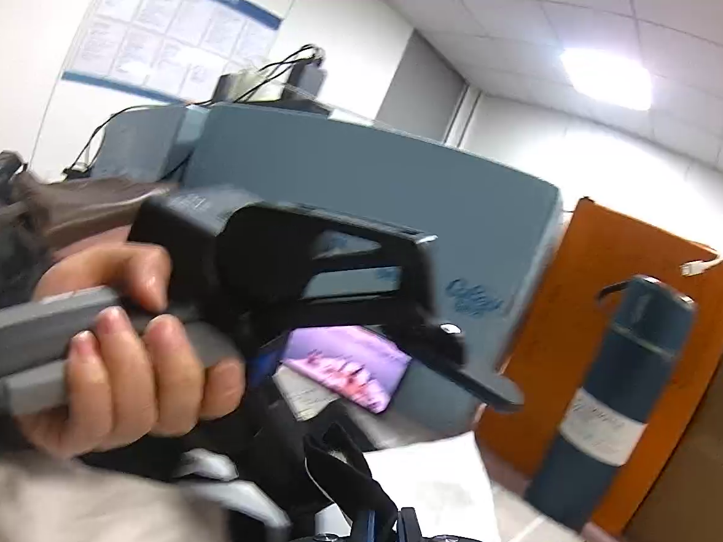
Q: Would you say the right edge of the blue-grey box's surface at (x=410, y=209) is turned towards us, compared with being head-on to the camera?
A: yes
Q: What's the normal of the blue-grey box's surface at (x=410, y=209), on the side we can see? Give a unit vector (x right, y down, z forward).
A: (-0.44, -0.06, -0.89)
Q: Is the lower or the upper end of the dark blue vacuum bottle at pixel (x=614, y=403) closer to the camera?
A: upper
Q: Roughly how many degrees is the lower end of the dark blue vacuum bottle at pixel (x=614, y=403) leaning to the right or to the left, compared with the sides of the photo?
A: 25° left
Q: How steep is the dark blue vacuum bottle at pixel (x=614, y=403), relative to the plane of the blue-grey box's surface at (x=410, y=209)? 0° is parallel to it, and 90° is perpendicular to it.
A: 2°
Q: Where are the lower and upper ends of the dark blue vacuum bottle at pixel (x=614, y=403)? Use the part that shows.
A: (x=553, y=519) and (x=665, y=283)
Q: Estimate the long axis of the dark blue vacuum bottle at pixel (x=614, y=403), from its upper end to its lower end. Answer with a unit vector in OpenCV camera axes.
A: (-0.28, 0.95, 0.12)
